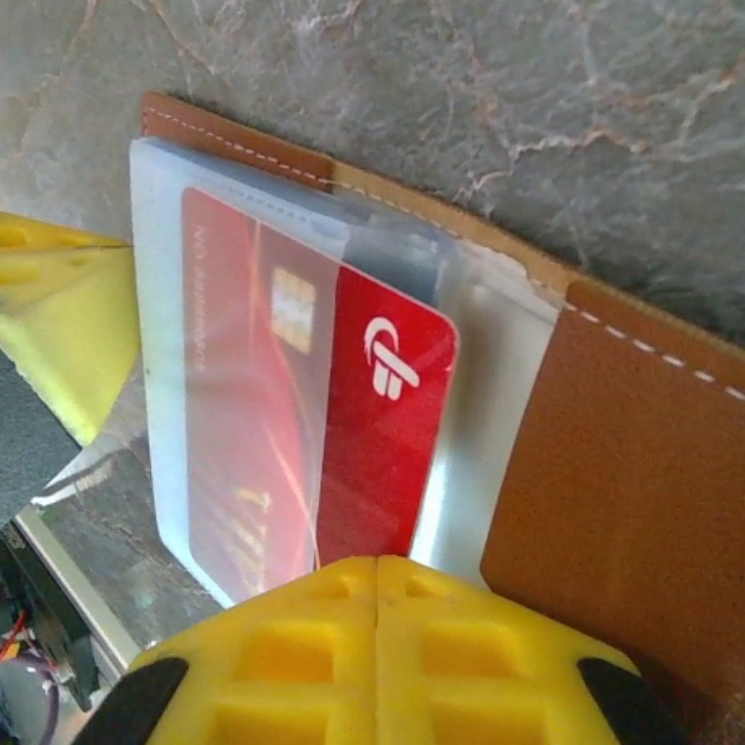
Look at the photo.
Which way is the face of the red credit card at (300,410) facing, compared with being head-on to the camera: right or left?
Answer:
left
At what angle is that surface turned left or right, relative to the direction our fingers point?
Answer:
left by 44°
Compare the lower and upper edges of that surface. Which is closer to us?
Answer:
upper
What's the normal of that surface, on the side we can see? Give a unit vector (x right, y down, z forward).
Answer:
(-0.70, 0.27, -0.66)
